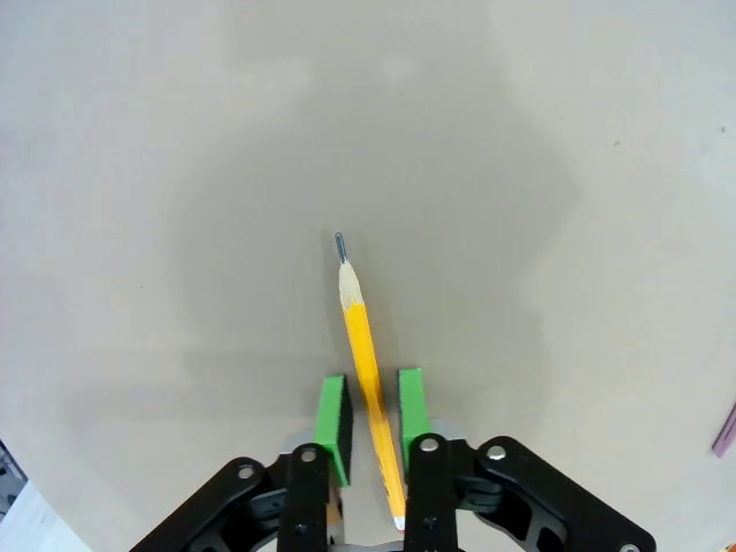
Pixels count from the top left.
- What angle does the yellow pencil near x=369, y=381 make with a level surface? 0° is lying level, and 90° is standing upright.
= 1°
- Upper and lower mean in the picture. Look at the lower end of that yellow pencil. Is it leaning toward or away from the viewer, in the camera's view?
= away from the viewer
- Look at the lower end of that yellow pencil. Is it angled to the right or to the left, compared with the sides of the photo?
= to the right
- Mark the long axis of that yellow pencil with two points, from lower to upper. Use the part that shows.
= x=403, y=530 and x=337, y=233
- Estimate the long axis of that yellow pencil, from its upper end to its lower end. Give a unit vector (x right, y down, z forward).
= x=0.18, y=0.91, z=0.37
